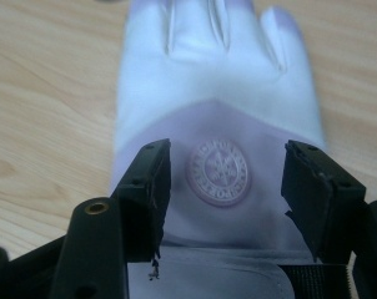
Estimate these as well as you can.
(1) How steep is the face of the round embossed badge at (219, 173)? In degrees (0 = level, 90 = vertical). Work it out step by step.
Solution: Normal (right, down, forward): x=-0.07, y=-0.06, z=-1.00
Up: x=-0.09, y=-0.39, z=-0.92
Result: 20°
